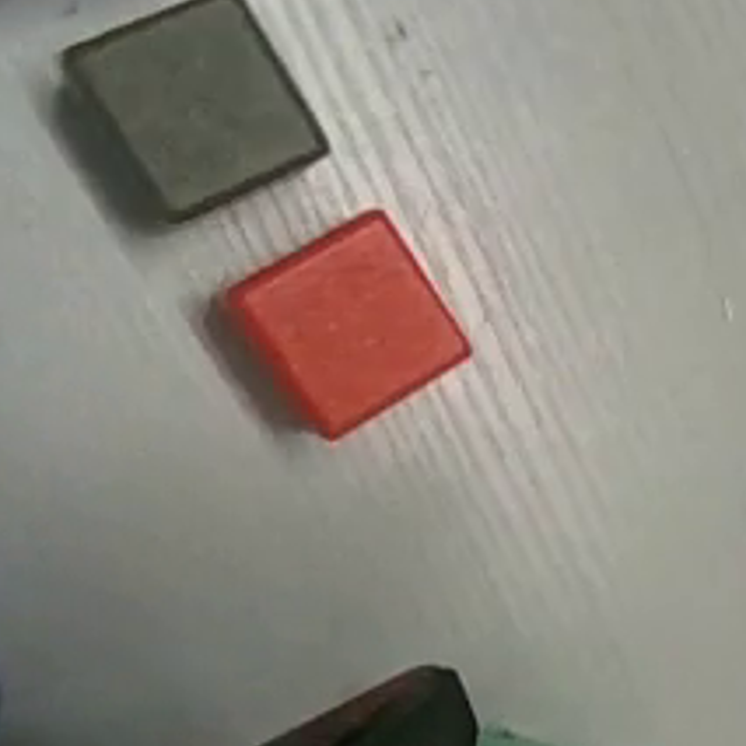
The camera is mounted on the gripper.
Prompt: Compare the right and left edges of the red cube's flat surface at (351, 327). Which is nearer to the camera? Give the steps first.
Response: Normal (right, down, forward): [0.16, 0.03, -0.99]
Result: left

